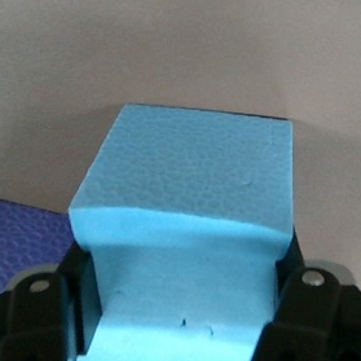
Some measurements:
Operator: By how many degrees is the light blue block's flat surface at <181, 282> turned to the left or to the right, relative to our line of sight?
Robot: Left by 11 degrees.
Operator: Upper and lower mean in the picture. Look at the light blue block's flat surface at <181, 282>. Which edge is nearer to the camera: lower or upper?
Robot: Upper.
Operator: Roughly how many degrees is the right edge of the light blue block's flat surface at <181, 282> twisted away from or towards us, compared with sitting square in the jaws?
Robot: Towards by 5 degrees.
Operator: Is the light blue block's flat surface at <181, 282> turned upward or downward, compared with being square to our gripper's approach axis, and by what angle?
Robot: Down by 9 degrees.
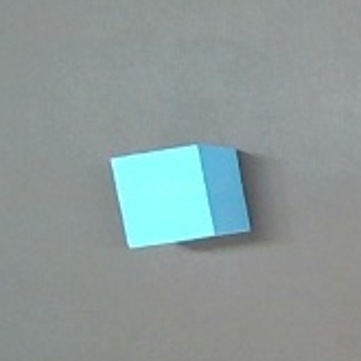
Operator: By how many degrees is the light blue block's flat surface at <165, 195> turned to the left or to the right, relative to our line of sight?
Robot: Left by 26 degrees.
